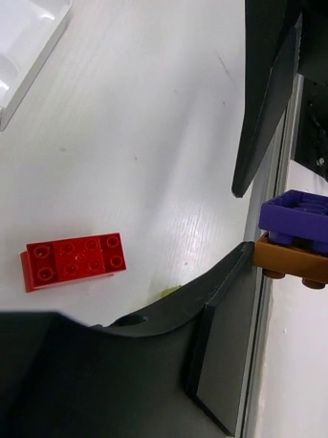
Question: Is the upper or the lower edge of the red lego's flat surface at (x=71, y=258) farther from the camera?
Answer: The upper edge.

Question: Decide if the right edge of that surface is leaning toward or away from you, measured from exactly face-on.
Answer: Away from me.

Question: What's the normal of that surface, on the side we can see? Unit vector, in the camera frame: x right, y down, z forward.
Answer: [0.35, -0.22, -0.91]

